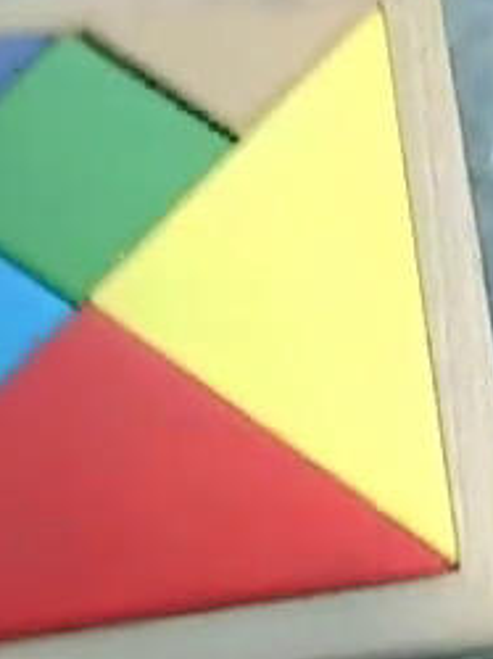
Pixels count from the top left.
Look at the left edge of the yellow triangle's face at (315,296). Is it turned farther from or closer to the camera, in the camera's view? Farther from the camera
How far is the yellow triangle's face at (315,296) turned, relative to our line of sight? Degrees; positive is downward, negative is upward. -26
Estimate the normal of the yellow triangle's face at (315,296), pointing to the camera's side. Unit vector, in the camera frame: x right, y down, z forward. (-0.18, -0.42, -0.89)
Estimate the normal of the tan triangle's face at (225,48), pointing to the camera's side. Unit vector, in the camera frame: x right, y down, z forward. (-0.22, -0.42, -0.88)
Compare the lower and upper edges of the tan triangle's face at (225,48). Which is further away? The upper edge
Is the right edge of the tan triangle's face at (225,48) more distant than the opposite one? No
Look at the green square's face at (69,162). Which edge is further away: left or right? The left edge
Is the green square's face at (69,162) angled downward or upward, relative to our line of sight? Upward
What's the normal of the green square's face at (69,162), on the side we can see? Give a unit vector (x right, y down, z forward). (-0.21, -0.43, -0.88)
